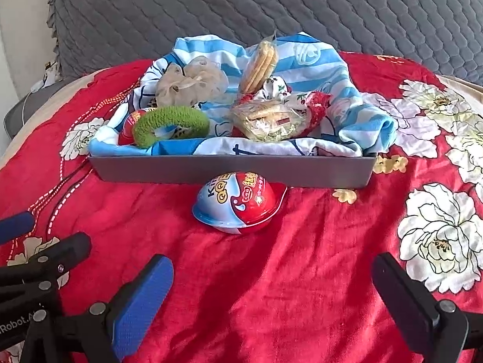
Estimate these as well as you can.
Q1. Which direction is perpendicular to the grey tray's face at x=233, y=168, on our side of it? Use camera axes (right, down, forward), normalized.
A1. x=-0.16, y=0.71, z=-0.68

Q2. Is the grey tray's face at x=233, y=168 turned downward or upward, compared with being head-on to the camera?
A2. down

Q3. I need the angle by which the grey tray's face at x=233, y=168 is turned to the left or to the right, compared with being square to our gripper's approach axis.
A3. left by 5°

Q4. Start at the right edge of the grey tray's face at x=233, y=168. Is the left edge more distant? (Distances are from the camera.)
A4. yep

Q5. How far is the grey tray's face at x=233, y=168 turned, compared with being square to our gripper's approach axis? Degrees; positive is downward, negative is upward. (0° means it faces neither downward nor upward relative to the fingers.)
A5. 32

